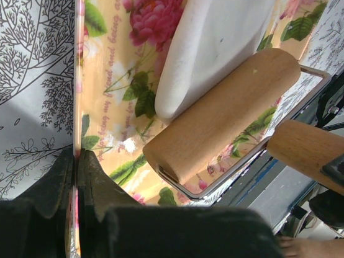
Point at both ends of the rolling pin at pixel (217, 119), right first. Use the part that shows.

(289, 54) and (157, 172)

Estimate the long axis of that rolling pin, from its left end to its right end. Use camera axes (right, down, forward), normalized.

[0.69, -0.62, 0.37]

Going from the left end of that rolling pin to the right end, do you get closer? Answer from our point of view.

No.

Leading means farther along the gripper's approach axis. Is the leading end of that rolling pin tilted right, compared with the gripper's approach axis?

Yes.

